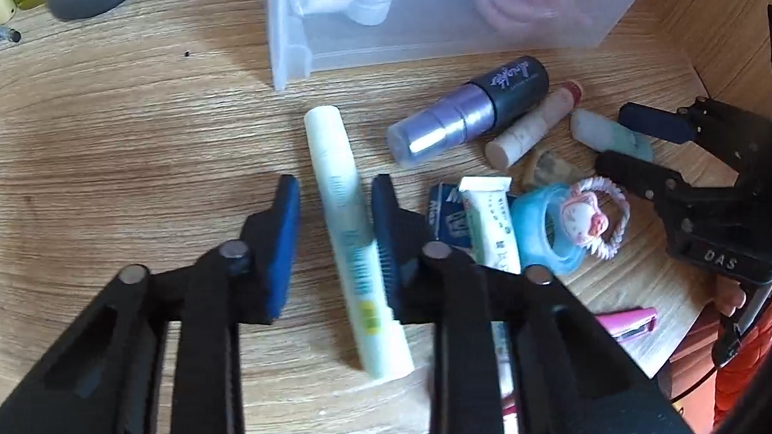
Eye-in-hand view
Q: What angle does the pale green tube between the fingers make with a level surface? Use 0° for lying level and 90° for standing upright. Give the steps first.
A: Ends: upper [318, 106]; lower [387, 381]
Axis, lower to upper (right, down, forward): (-0.27, -0.94, 0.19)
Up: (0.23, -0.26, -0.94)
Result: 0°
